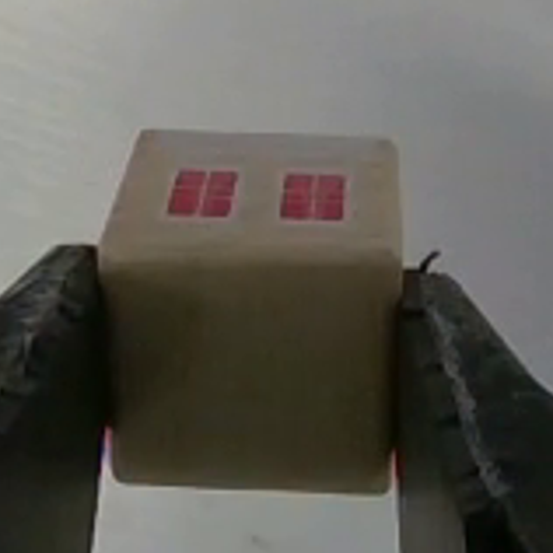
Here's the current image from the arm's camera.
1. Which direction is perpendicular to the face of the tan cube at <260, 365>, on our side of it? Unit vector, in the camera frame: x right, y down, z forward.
(-0.04, 0.44, -0.90)
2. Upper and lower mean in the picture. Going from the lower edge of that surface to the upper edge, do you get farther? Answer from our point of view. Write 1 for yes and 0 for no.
0
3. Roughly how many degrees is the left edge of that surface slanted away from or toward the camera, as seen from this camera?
away from the camera by 3°
